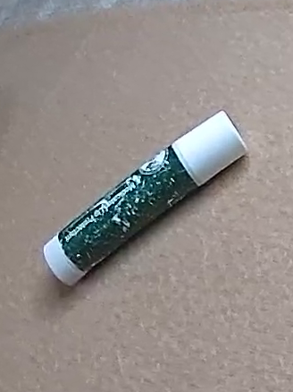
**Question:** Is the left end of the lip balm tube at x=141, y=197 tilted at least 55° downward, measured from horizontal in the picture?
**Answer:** No

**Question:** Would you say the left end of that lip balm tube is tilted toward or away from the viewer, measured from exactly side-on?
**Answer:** Away

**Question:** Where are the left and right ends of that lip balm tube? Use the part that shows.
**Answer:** x=51, y=271 and x=235, y=129

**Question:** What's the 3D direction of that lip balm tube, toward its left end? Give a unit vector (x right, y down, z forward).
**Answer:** x=-0.80, y=0.58, z=0.16

